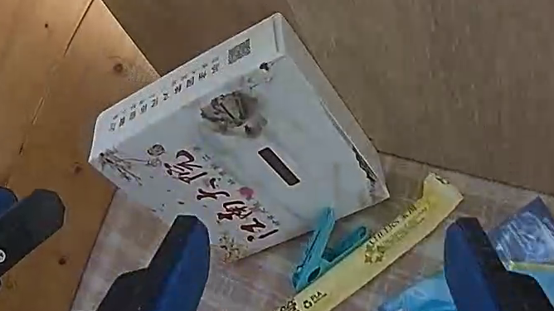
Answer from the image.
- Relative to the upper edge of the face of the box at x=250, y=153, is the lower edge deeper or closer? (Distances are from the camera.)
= deeper
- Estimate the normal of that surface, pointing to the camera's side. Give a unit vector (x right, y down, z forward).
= (0.05, 0.71, -0.70)
